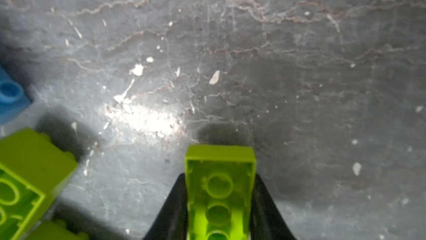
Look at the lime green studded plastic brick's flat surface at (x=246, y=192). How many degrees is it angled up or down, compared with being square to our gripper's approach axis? up by 19 degrees
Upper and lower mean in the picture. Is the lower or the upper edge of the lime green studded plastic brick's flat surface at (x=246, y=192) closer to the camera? upper
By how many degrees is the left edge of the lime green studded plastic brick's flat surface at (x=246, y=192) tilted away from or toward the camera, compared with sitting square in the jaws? away by 2 degrees
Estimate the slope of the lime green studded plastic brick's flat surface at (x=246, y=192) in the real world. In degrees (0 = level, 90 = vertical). 7 degrees
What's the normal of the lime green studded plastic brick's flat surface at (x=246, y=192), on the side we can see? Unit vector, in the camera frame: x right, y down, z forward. x=-0.07, y=0.33, z=-0.94
